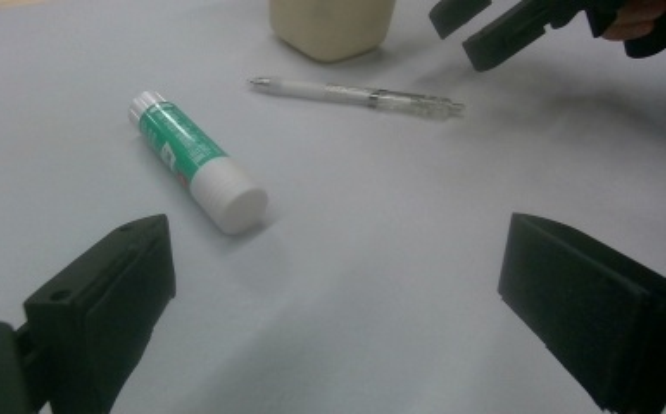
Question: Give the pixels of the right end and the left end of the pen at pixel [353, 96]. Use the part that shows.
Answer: [463, 110] and [249, 82]

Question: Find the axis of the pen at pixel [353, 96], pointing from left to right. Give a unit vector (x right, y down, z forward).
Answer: x=0.99, y=0.12, z=0.11

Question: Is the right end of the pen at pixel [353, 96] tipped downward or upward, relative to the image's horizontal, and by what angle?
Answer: 7° down

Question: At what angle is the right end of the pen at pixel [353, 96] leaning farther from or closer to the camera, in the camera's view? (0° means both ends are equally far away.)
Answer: 7° farther

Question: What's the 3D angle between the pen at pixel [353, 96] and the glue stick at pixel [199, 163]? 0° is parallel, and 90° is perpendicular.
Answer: 45°

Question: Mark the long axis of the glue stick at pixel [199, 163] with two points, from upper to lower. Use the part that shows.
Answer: [136, 97] and [256, 223]

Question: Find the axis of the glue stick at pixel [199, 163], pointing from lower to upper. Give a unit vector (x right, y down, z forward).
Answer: x=-0.69, y=-0.60, z=0.41

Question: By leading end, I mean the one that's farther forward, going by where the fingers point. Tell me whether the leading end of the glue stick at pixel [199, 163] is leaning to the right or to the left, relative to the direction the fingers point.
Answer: left

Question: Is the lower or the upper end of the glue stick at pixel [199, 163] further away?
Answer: upper

